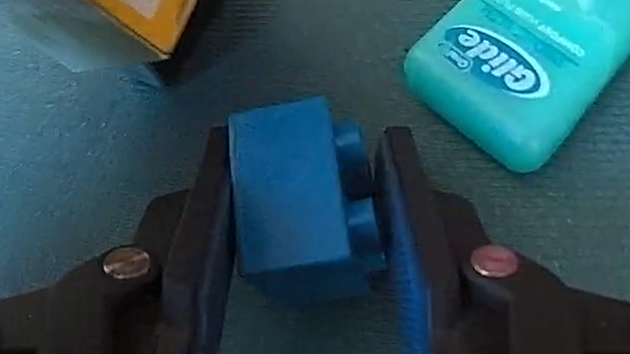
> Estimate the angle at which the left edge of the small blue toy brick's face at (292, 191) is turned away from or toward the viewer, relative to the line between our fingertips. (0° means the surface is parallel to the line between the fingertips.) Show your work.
Normal (right, down, forward): x=-0.10, y=-0.42, z=-0.90
Line between the fingertips: x=1.00, y=0.00, z=0.02
Result: away by 7°
